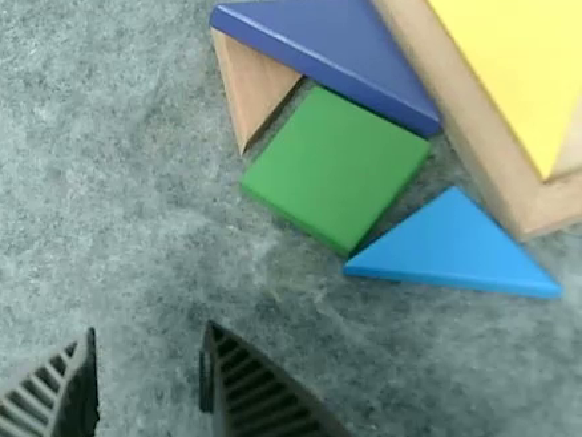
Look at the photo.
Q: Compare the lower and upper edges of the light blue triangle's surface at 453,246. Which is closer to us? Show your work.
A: Normal (right, down, forward): [0.06, -0.30, -0.95]
Result: lower
